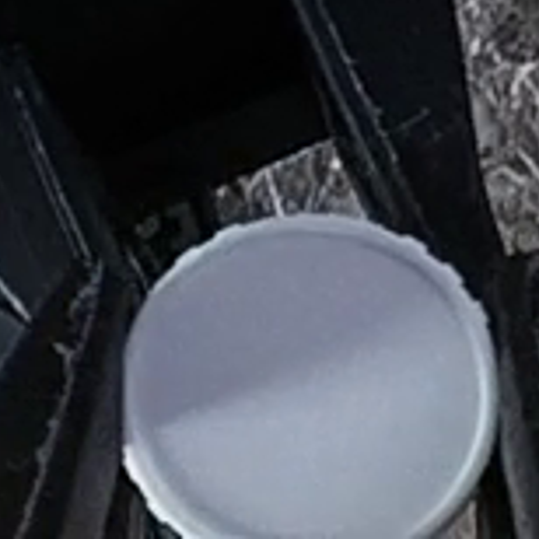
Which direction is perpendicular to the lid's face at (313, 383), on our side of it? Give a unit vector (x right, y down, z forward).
(-0.18, -0.19, -0.96)
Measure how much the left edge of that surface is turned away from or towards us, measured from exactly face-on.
away from us by 9°
